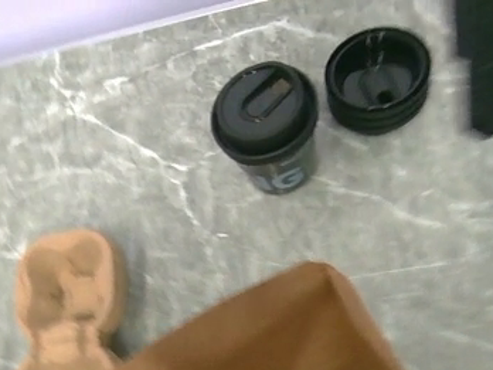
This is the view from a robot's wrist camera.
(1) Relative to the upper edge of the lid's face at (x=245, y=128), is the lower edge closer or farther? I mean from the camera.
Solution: closer
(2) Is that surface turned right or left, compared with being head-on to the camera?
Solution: left
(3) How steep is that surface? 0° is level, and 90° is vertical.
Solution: 2°
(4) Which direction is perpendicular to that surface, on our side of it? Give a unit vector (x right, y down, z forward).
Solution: [-0.24, -0.49, -0.84]
